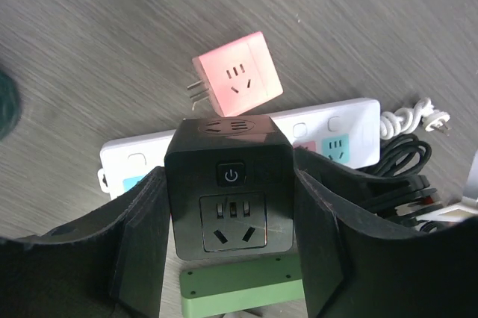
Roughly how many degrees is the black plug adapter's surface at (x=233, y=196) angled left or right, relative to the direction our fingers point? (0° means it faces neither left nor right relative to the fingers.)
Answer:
Right by 6°
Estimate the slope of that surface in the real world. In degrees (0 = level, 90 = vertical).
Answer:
10°
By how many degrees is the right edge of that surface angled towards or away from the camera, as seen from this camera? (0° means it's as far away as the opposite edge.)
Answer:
Away by 5°
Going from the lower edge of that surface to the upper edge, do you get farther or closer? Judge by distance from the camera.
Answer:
Closer
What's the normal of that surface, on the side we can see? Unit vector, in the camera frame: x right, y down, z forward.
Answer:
(0.09, 0.28, -0.96)
